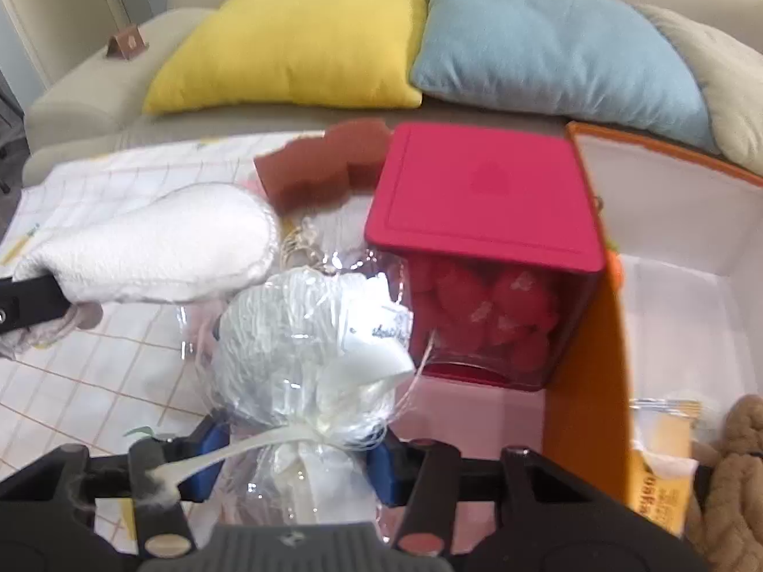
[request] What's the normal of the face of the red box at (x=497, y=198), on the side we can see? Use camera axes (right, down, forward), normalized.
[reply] [-0.06, -0.63, -0.77]
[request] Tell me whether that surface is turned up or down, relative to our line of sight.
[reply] up
